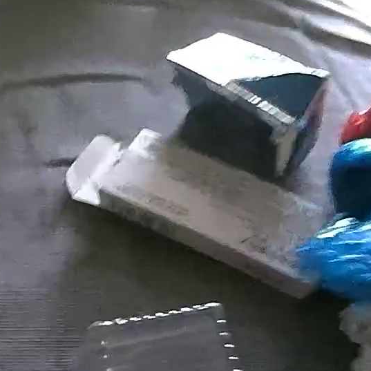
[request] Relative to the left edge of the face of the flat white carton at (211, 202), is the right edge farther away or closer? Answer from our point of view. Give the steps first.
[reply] Normal (right, down, forward): x=0.23, y=-0.60, z=-0.76
Result: Farther away
